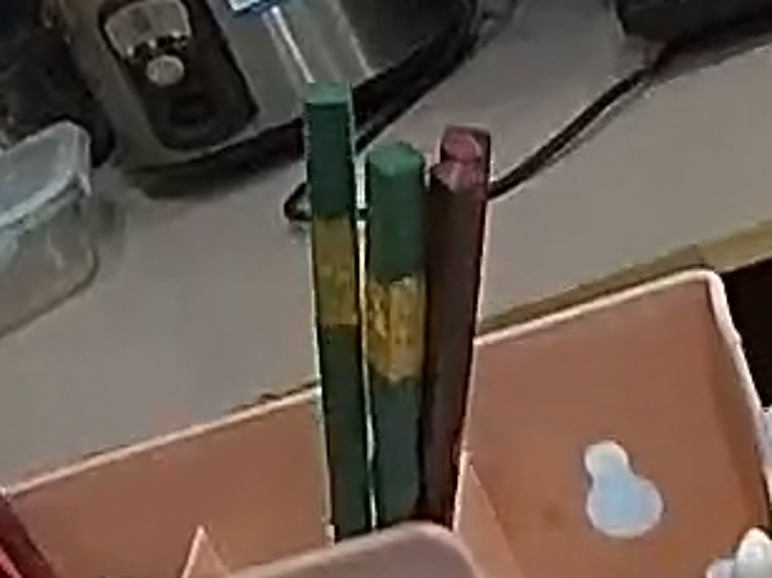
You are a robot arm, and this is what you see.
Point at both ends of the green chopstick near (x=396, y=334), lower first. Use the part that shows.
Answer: (x=396, y=526) and (x=396, y=141)
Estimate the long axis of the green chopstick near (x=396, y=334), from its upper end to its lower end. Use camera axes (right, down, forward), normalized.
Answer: (0.00, 0.78, 0.63)
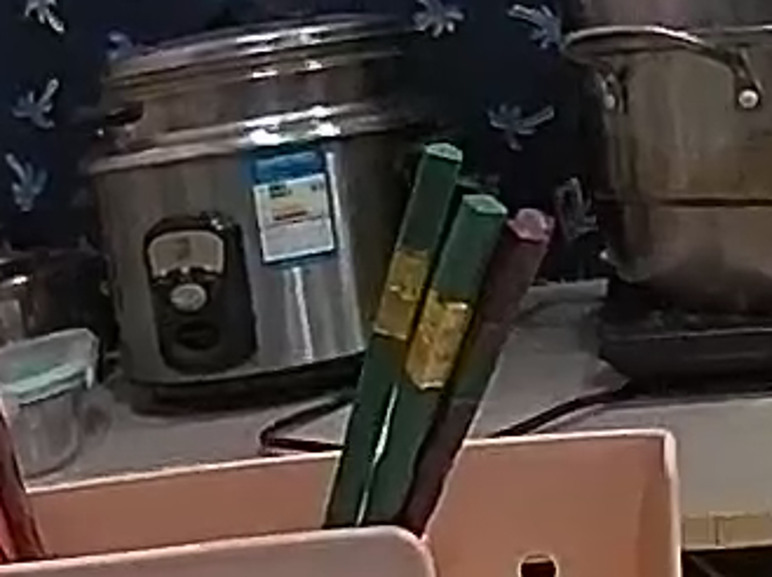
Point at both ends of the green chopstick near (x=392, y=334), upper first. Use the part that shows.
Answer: (x=449, y=141) and (x=339, y=528)
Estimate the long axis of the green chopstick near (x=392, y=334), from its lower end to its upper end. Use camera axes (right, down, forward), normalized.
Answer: (0.24, -0.92, -0.30)
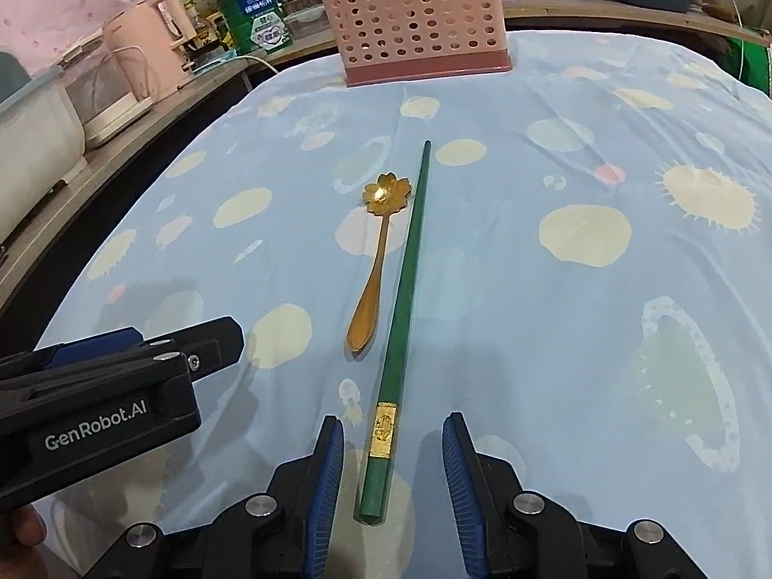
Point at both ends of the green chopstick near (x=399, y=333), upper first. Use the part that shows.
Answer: (x=427, y=140) and (x=370, y=525)
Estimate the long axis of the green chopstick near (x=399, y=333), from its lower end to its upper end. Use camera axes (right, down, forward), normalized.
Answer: (0.14, -0.70, 0.70)
